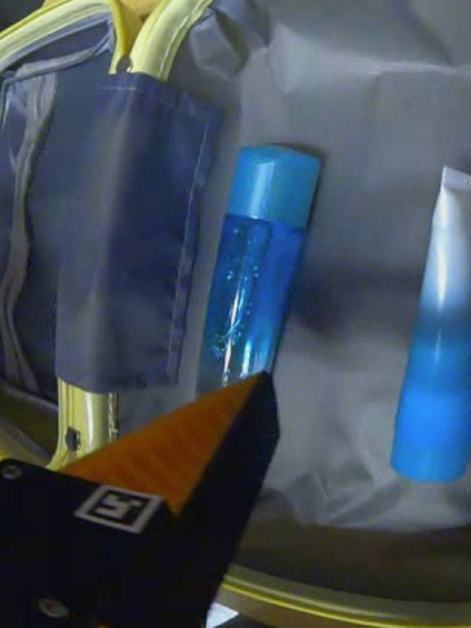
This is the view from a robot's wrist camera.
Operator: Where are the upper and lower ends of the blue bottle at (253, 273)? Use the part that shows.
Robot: (284, 147) and (227, 399)
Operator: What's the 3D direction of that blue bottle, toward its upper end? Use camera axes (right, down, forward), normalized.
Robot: [0.19, -0.96, -0.19]
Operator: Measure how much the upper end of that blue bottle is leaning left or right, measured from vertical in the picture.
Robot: 13 degrees right.
